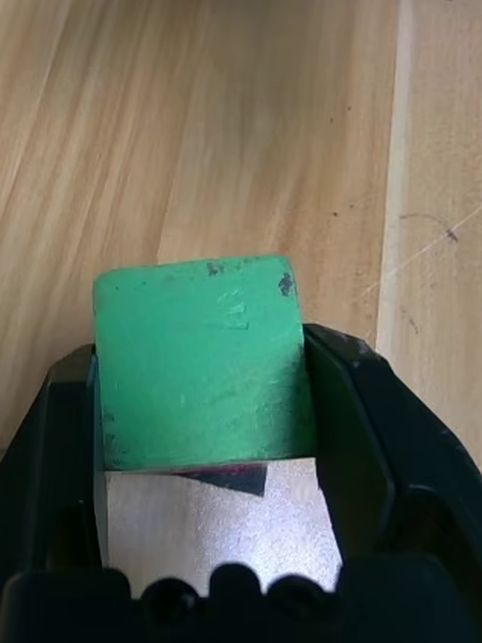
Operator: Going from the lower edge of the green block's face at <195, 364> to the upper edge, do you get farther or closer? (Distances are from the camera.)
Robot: farther
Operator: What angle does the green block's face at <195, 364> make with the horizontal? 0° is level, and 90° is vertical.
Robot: 11 degrees
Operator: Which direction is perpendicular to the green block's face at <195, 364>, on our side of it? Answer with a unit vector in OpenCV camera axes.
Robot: x=0.06, y=-0.24, z=-0.97
